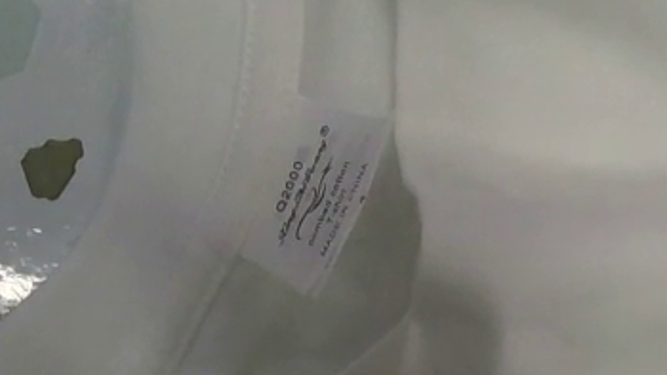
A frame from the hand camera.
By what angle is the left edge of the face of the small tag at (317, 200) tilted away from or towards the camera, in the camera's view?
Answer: Towards the camera by 4 deg.
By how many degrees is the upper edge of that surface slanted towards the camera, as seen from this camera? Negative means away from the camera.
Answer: 5
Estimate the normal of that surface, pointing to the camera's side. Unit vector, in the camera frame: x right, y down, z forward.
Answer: [0.10, 0.06, -0.99]
